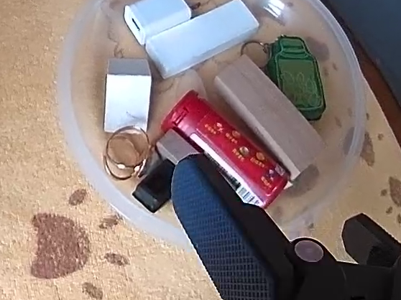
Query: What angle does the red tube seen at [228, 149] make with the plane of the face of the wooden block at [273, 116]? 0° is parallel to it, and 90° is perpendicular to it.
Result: 7 degrees
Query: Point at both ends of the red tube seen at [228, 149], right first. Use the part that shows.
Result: [280, 196] and [175, 103]
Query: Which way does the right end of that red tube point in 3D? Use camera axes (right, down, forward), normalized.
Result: (0.75, 0.66, -0.03)
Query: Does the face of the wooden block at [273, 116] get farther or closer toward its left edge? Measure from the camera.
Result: Closer
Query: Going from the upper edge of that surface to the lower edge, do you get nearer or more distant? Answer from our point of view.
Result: Nearer
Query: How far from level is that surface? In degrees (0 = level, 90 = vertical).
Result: 6 degrees
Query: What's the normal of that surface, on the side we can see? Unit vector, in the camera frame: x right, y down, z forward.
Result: (0.13, -0.37, -0.92)
